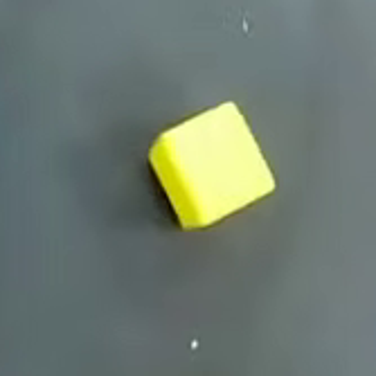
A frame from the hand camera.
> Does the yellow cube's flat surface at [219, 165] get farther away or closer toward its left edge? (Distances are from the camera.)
closer
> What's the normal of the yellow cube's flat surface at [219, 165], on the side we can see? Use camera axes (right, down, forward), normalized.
(0.22, -0.15, -0.96)
